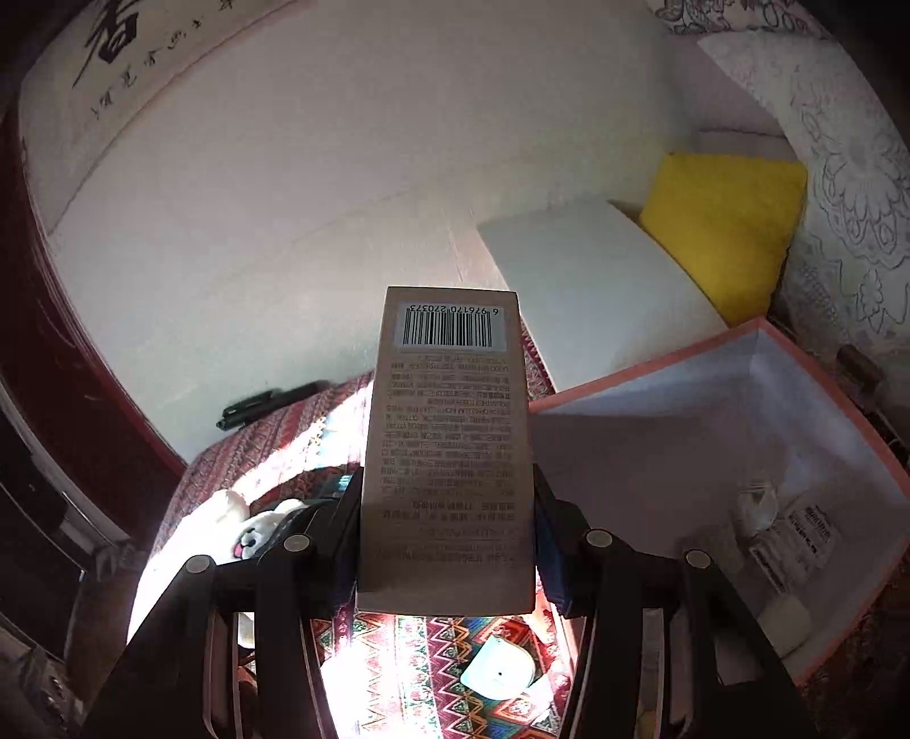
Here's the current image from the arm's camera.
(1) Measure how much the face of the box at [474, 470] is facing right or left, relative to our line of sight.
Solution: 7° right.
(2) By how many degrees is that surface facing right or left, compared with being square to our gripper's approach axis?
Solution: 2° right.
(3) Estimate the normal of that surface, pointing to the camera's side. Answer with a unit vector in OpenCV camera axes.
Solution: x=0.06, y=-0.40, z=-0.91
